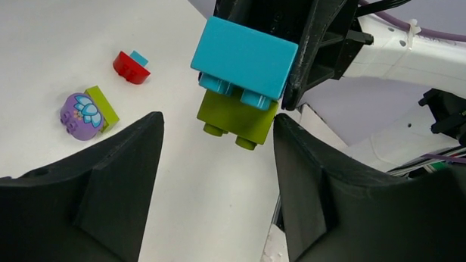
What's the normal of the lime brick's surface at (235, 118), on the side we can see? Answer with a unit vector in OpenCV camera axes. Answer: x=-0.23, y=0.38, z=-0.90
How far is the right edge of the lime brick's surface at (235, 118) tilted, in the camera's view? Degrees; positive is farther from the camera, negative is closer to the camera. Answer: -14
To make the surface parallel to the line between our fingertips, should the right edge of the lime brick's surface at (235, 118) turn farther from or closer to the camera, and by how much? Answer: Turn it farther from the camera by 14°
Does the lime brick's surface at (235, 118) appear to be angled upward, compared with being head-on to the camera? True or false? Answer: False
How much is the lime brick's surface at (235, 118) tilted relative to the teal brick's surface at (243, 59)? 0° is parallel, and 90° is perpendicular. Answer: 20°
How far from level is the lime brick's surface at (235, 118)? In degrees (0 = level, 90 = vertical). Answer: 72°
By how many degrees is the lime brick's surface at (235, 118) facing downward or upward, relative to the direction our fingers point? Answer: Upward by 36°
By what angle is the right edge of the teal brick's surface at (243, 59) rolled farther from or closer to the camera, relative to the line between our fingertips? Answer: Closer to the camera by 11°
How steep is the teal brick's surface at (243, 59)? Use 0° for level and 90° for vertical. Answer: 57°
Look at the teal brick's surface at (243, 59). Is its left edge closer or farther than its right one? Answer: Farther
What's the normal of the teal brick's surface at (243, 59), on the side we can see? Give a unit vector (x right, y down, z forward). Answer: x=-0.17, y=0.05, z=-0.98
